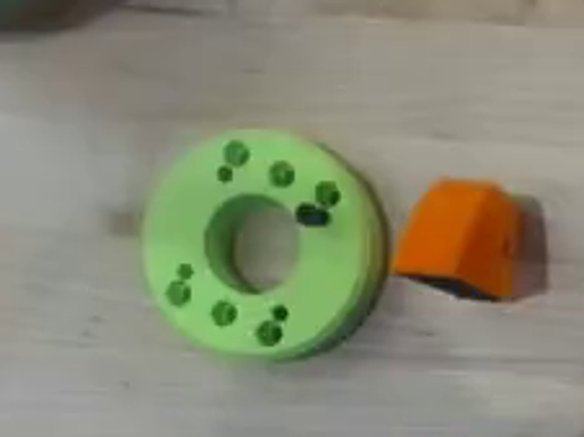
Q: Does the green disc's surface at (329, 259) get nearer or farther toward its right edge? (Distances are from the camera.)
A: nearer
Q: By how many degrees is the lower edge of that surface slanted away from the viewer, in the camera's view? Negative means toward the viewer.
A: -8
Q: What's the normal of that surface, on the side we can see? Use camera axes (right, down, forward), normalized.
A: x=-0.41, y=-0.16, z=-0.90
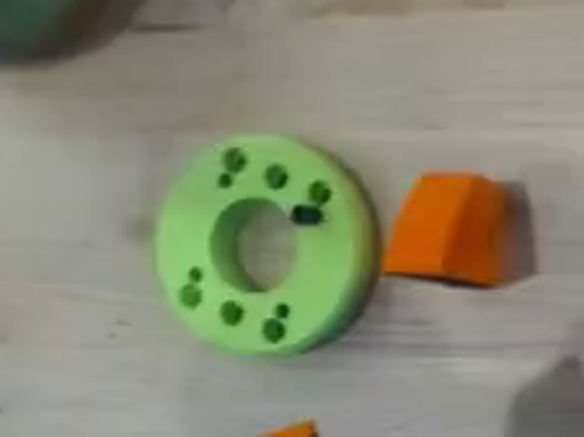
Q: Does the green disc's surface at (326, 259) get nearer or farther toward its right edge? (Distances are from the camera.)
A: nearer
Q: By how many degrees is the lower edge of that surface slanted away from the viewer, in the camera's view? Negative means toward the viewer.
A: -5
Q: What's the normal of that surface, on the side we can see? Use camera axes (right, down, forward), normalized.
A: x=-0.43, y=-0.12, z=-0.90
